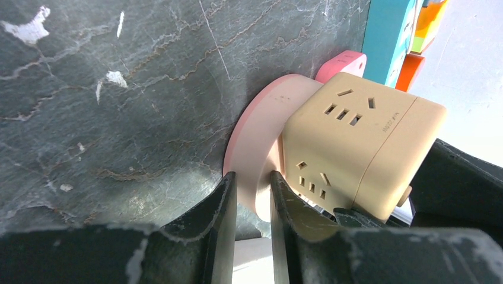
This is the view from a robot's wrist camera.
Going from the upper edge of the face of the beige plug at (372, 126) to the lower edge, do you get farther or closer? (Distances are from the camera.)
Closer
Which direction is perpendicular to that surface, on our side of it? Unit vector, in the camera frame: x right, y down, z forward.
[-0.21, -0.59, -0.78]
